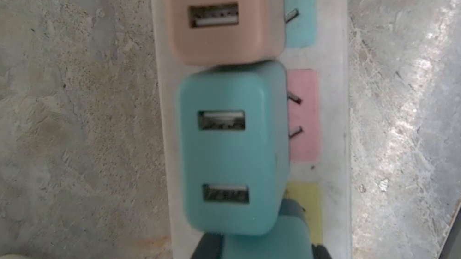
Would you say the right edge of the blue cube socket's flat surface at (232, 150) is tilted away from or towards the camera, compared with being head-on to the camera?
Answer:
Towards
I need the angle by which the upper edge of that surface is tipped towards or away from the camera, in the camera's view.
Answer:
Towards by 20 degrees
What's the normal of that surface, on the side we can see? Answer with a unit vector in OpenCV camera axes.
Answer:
(-0.25, 0.28, -0.93)
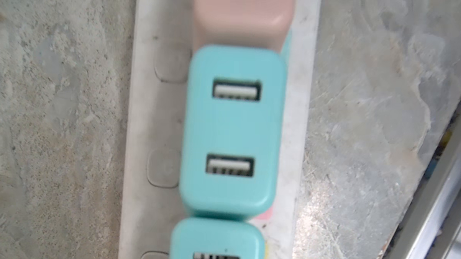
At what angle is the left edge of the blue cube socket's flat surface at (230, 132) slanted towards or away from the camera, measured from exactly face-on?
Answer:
Towards by 7 degrees
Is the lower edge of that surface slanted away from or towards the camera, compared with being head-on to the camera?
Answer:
Towards
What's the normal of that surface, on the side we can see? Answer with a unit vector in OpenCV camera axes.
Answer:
(0.11, -0.34, -0.93)
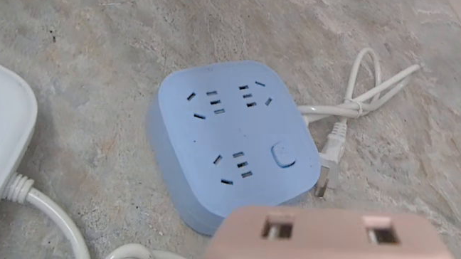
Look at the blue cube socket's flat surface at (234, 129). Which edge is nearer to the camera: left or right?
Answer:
Left
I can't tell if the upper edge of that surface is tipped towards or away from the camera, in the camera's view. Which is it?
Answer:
Away
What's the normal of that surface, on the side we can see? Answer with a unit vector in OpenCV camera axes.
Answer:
(0.39, -0.48, -0.79)
